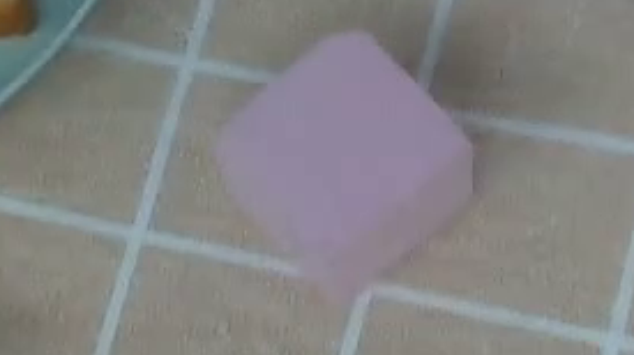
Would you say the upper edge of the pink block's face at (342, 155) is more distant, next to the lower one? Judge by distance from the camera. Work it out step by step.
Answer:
Normal (right, down, forward): (-0.08, -0.32, -0.94)
Result: yes
